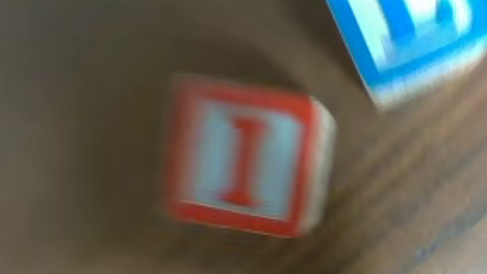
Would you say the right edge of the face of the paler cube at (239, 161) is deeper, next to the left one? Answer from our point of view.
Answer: no
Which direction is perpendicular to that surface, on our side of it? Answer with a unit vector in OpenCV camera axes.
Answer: x=-0.24, y=-0.02, z=-0.97
